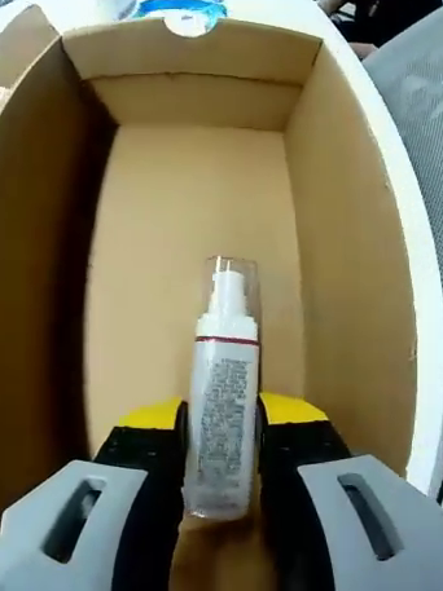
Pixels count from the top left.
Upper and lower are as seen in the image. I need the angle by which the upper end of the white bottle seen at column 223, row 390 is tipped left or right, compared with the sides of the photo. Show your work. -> Ends: upper column 229, row 258; lower column 216, row 519
Result: Right by 3°.
